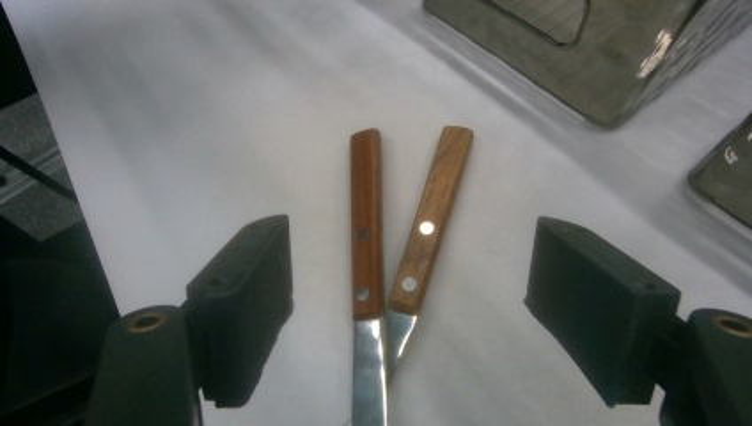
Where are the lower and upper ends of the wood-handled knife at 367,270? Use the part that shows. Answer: 372,425 and 363,130
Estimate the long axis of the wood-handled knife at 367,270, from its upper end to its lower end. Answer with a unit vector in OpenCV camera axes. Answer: x=0.04, y=0.88, z=-0.47
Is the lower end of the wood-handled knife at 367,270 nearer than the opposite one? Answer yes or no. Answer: yes
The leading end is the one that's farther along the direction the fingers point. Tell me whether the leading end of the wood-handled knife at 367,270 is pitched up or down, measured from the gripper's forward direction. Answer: up
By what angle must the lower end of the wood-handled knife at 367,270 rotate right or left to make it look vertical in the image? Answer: turn it left by 2 degrees
